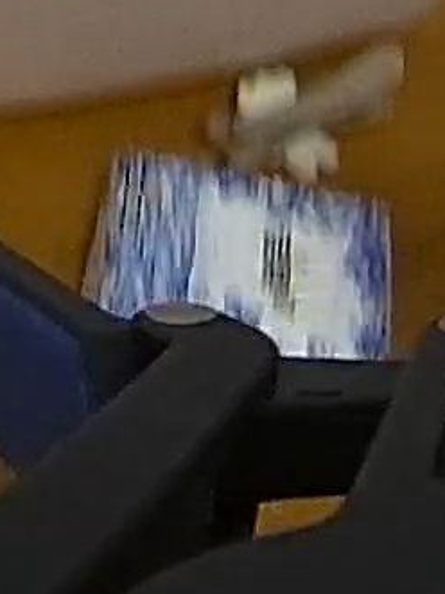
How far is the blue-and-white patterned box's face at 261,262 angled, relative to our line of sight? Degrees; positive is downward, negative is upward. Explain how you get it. Normal (right, down, forward): x=0.27, y=-0.54, z=-0.79
Result: -36
